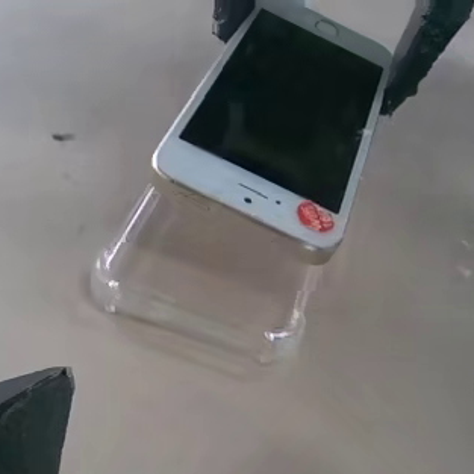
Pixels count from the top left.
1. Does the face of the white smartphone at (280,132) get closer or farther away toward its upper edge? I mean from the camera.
Farther away
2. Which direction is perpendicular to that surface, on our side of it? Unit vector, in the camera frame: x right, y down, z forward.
(0.26, -0.67, -0.70)
